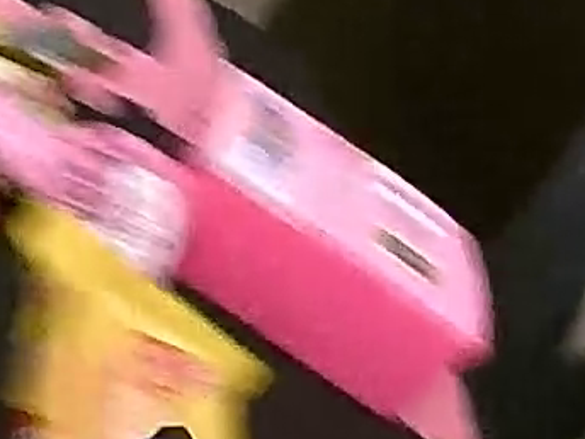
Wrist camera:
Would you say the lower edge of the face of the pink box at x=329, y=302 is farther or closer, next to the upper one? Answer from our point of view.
farther
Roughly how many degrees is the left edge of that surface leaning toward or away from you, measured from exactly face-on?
away by 1 deg
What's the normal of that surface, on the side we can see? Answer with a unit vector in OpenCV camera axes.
(-0.04, 0.51, -0.86)
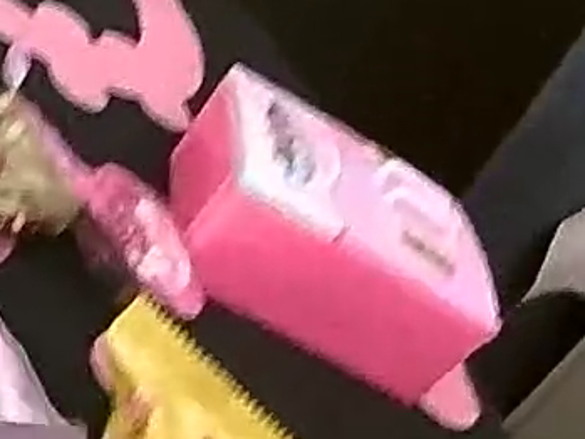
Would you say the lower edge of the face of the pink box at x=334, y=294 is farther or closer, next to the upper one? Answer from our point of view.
farther
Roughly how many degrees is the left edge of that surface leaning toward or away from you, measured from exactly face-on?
toward by 7 deg
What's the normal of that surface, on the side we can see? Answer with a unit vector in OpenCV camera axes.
(0.08, 0.58, -0.81)
